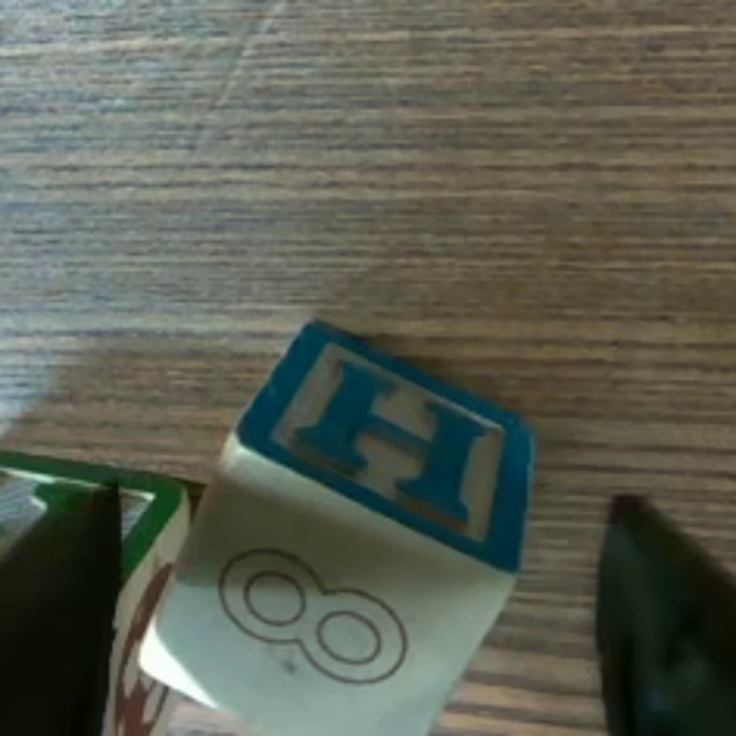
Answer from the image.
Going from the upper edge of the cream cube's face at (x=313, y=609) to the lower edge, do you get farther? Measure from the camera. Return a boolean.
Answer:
True
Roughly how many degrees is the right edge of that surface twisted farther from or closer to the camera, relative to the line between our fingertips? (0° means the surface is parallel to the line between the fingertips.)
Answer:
Closer to the camera by 6°
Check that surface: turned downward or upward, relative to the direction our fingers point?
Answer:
Upward
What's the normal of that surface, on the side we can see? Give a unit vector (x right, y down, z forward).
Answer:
[-0.10, 0.33, -0.94]
